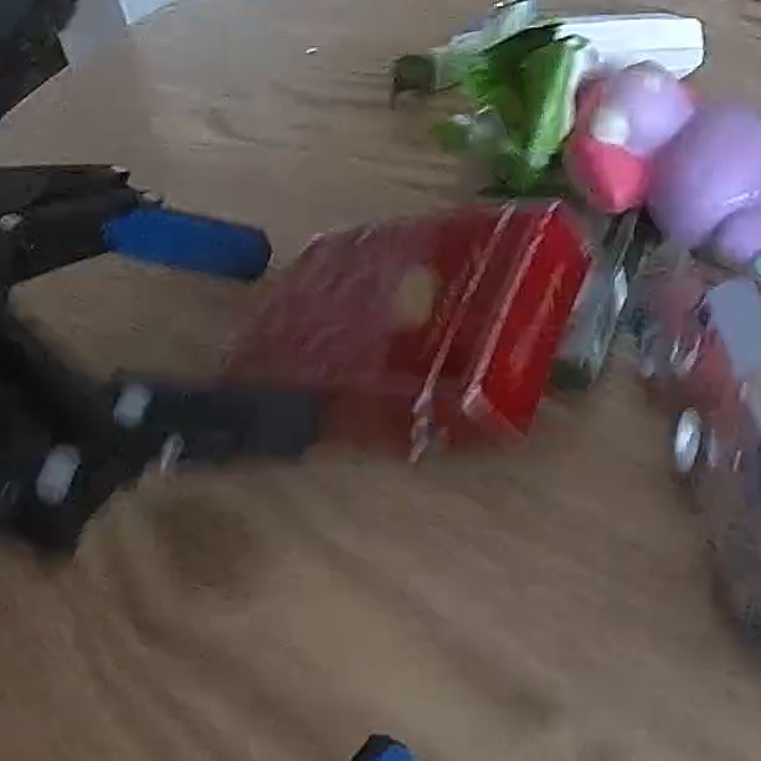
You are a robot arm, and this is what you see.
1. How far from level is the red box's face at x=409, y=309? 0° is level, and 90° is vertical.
15°.
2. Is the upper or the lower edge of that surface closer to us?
Lower.
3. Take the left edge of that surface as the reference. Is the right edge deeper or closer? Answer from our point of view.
Closer.
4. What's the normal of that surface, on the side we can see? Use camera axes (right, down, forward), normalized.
(-0.53, -0.52, -0.67)
